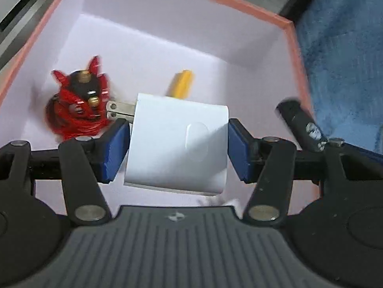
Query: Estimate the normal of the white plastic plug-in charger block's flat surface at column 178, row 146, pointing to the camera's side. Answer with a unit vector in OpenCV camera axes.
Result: [0.13, -0.11, -0.98]
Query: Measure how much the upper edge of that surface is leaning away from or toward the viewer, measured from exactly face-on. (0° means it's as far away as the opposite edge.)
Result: 6 degrees away
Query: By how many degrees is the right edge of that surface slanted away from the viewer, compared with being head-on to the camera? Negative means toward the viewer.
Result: 5
